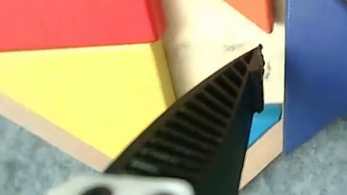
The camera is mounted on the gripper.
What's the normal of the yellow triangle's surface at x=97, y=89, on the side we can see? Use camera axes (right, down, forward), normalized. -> (-0.27, 0.60, -0.75)
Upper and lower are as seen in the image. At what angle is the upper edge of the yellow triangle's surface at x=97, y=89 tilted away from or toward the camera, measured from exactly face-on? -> Toward by 39 degrees.
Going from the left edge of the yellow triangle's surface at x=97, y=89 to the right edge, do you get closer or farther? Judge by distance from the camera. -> Closer.
